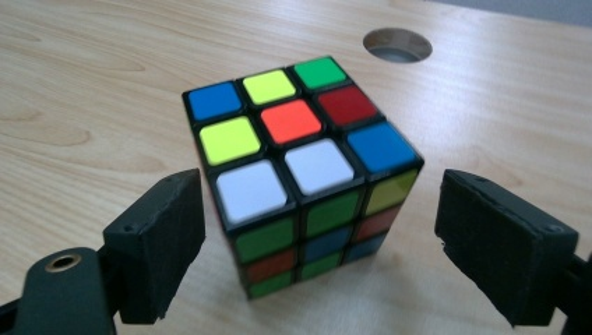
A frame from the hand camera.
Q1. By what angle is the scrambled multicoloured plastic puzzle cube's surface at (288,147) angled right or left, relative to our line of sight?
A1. left by 2 deg

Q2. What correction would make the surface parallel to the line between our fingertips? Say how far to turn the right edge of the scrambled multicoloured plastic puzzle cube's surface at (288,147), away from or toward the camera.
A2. turn it away from the camera by 1 deg

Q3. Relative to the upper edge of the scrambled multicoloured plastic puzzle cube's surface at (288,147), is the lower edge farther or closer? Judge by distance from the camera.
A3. closer

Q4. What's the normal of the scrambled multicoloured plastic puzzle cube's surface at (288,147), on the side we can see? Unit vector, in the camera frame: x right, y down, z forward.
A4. [-0.01, -0.59, -0.80]

